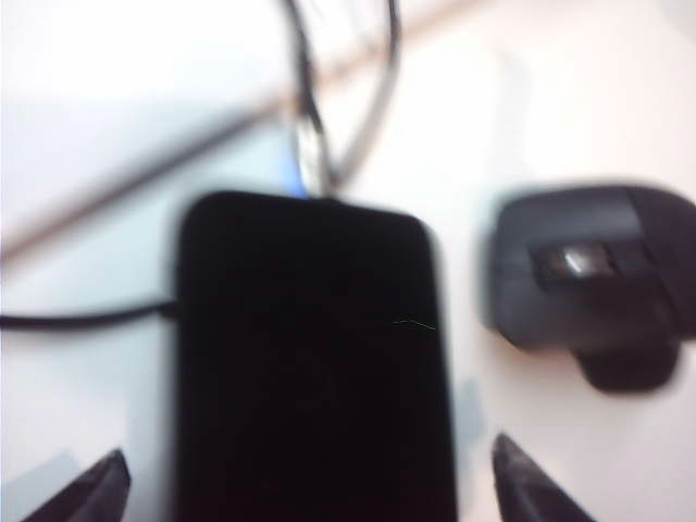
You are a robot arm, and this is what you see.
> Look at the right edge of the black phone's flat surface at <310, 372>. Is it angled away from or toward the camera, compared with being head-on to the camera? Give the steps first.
Normal (right, down, forward): x=0.45, y=-0.09, z=-0.89
Result: away
